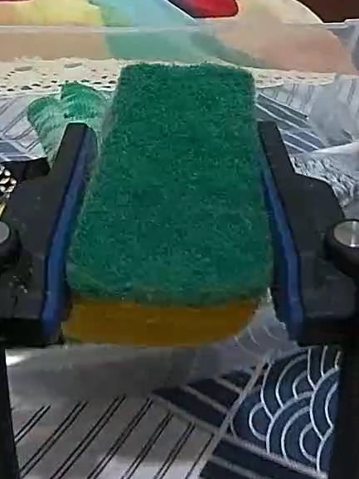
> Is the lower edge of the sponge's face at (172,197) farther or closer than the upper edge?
closer
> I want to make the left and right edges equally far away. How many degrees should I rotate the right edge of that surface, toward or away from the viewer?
turn it toward the viewer by 3 degrees
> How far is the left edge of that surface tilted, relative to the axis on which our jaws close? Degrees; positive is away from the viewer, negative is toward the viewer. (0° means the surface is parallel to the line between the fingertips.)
-2
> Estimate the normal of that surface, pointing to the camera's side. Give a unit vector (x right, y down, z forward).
(0.05, -0.54, -0.84)
